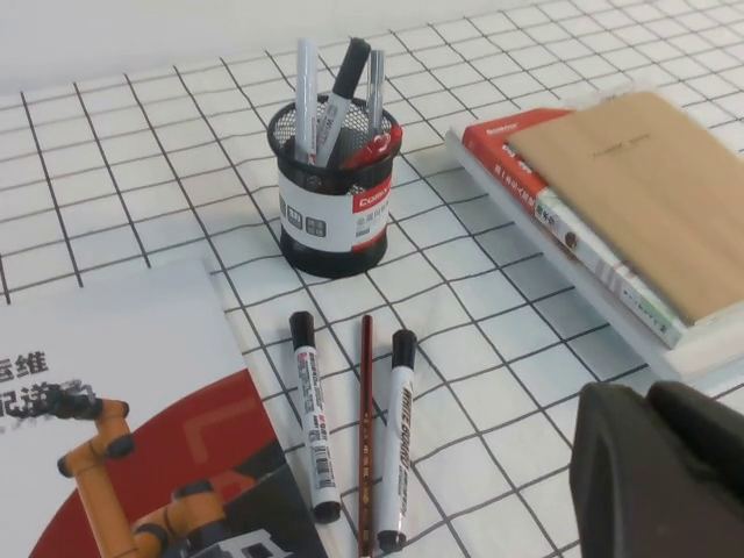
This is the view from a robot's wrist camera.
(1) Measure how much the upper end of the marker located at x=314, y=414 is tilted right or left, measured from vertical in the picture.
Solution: 7° left
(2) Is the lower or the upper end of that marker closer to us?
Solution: Lower
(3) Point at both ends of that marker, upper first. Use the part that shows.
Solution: x=301, y=311 and x=328, y=522
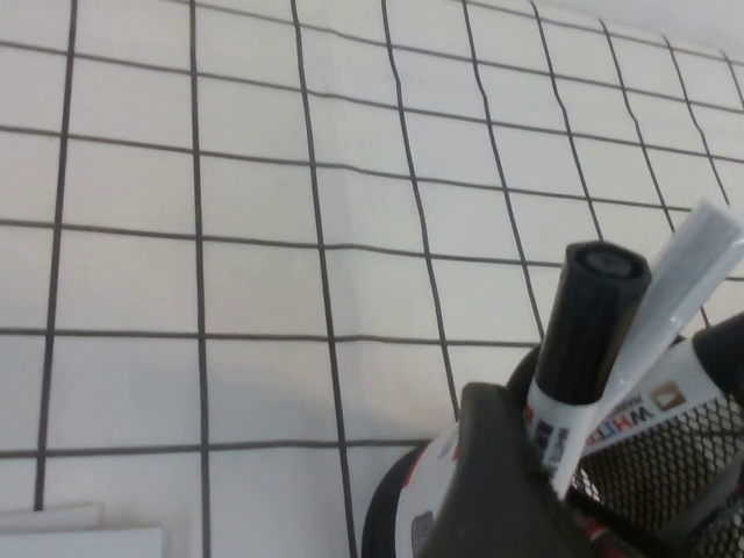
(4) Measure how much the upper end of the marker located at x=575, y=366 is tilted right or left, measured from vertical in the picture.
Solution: 16° right
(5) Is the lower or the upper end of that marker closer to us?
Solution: Upper
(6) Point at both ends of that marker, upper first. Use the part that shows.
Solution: x=611, y=244 and x=540, y=489
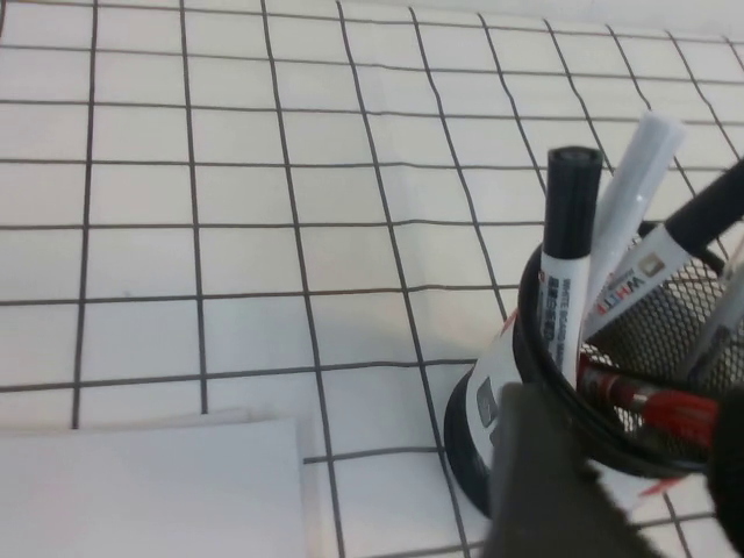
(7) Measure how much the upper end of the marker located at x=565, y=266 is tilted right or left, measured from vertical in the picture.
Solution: 5° right
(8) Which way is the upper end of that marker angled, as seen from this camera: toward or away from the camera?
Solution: Toward
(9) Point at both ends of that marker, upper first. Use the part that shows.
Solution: x=576, y=147 and x=555, y=384
